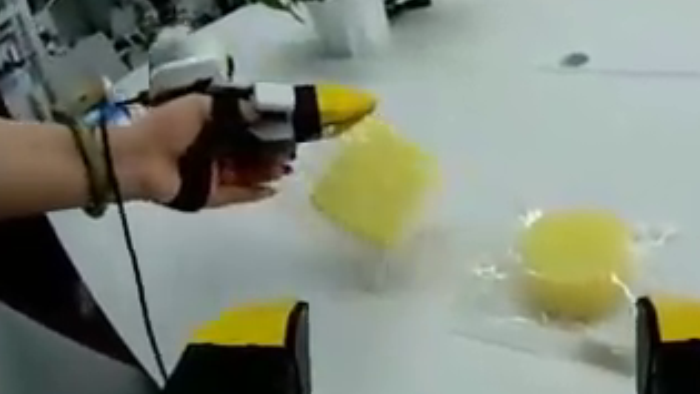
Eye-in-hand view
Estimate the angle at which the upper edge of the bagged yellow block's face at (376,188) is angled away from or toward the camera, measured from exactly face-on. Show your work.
Normal (right, down, forward): x=-0.11, y=-0.13, z=-0.99
Result: 9 degrees away
